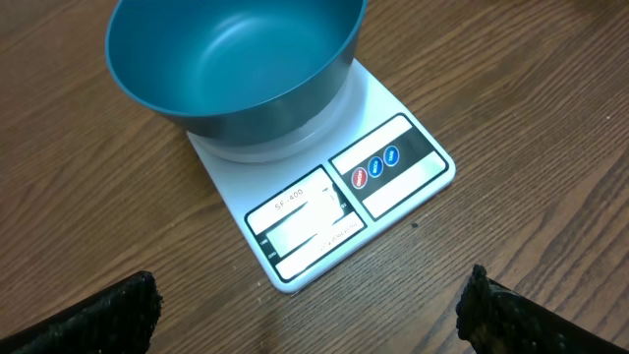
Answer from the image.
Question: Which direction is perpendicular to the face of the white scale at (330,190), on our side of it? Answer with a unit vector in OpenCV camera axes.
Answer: (-0.09, -0.33, -0.94)

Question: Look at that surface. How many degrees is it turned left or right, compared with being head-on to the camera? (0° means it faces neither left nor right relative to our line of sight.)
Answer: Left by 2 deg

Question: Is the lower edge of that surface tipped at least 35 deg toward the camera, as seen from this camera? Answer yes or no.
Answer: No

